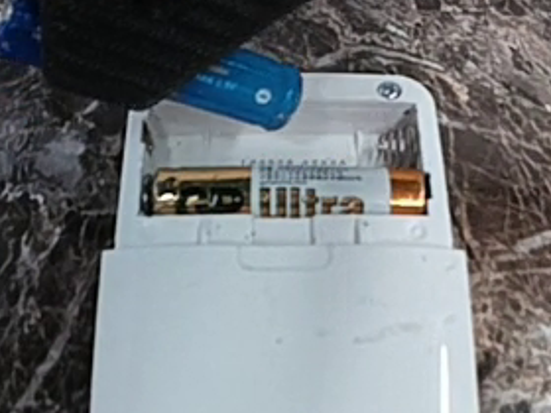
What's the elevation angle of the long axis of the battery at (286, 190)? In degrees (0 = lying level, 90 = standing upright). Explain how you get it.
Ends: right (428, 192); left (144, 193)
Axis, left to right (right, down, forward): [1.00, -0.01, -0.03]
Up: [-0.01, -0.46, -0.89]
Result: 1 deg
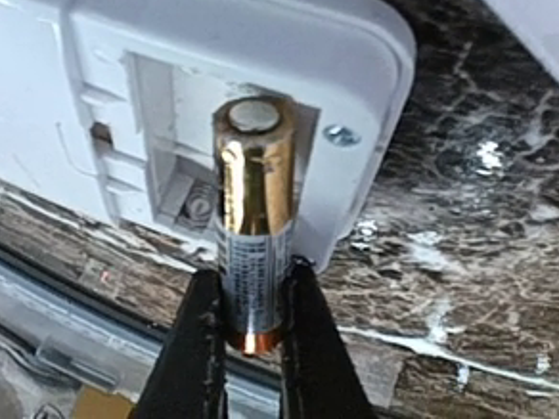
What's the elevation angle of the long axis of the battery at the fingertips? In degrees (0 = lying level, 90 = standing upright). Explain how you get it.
Ends: upper (260, 98); lower (250, 355)
Axis, lower to upper (right, down, forward): [0.04, -0.74, -0.67]
Up: [-0.30, 0.87, -0.39]
Result: 23 deg
